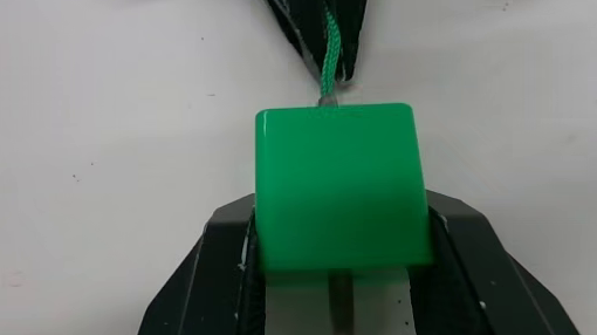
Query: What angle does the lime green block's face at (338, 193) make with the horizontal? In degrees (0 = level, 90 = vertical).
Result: 2°
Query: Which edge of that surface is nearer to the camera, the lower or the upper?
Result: lower
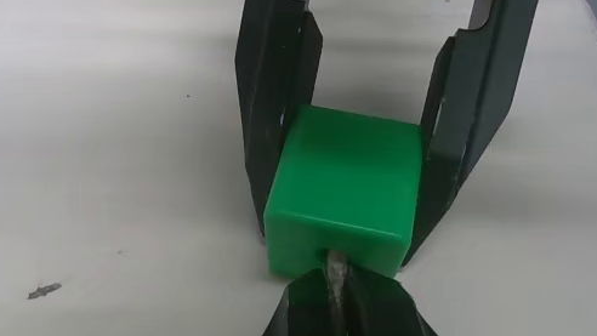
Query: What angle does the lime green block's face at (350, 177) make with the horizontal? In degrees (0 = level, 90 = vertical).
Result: 4°
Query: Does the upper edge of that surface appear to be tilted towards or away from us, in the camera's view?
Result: away
